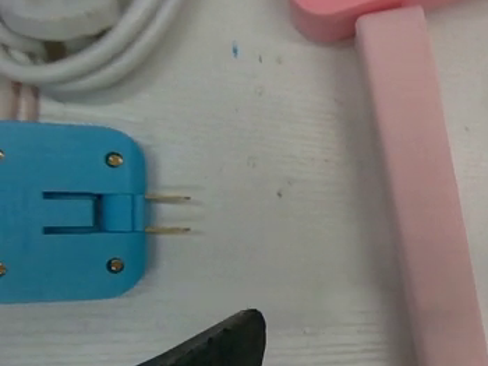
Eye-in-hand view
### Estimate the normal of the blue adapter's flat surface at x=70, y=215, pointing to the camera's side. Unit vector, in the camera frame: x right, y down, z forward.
x=0.14, y=-0.02, z=-0.99

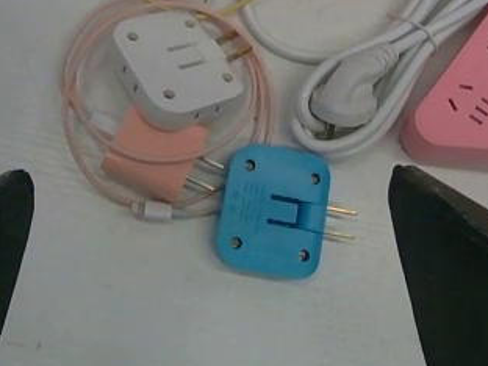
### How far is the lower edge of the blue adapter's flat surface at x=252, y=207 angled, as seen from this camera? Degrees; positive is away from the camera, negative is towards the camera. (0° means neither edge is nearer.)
-2

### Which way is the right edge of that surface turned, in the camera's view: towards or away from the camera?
away from the camera

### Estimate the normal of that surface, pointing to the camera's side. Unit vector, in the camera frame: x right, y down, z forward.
x=0.21, y=-0.08, z=-0.97

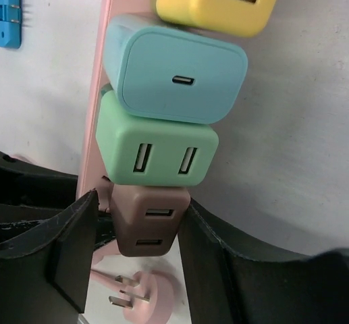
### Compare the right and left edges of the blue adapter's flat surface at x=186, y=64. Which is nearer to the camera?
the left edge

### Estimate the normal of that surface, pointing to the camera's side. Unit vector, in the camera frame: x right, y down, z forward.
x=0.26, y=0.51, z=-0.82

